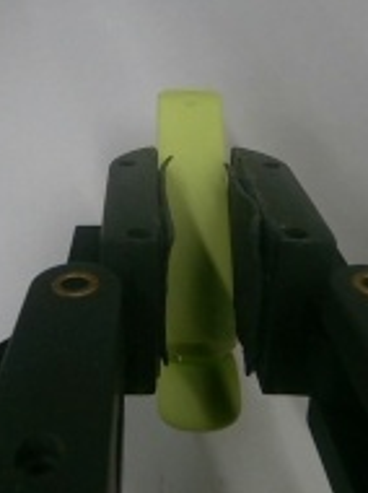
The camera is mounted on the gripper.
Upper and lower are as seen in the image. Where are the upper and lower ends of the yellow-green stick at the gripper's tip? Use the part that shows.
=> <193, 89> and <207, 429>
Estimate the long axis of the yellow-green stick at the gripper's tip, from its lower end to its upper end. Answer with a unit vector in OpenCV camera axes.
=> [-0.03, -0.96, 0.28]
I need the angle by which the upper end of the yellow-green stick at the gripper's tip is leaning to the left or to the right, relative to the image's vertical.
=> Left by 2 deg
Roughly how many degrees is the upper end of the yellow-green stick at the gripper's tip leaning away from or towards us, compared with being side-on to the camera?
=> Away by 17 deg
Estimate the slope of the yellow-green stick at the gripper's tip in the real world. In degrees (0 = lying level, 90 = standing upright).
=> 6 deg
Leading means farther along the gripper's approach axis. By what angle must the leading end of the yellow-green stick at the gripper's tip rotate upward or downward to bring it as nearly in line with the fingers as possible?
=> Turn it down by 49 deg
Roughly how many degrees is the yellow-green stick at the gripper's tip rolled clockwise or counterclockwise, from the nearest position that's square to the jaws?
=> CCW by 1 deg
